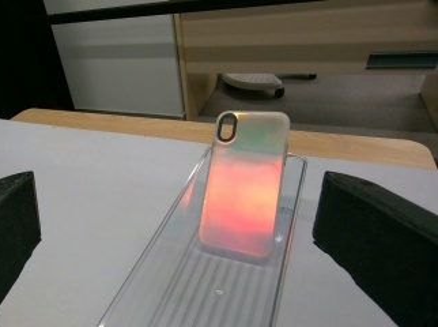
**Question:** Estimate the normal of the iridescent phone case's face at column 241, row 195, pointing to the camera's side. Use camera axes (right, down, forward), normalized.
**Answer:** (-0.19, -0.17, -0.97)

